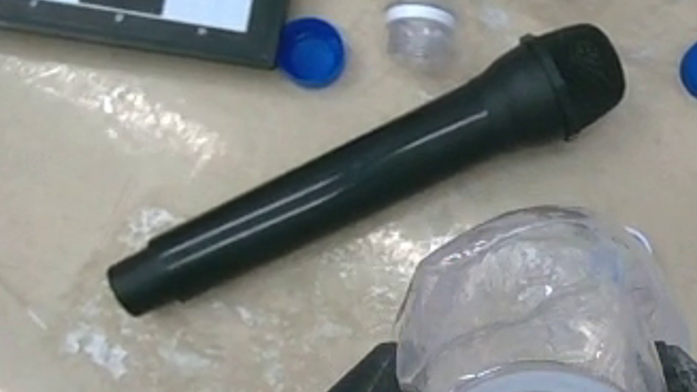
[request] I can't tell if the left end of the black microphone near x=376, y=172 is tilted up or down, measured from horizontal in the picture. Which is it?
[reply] Down
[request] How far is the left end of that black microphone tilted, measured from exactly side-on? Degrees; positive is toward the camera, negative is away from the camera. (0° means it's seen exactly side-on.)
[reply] -4
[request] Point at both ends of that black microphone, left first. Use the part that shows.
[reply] x=116, y=298 and x=618, y=55
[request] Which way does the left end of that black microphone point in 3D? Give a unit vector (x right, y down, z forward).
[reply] (-0.89, 0.45, 0.10)
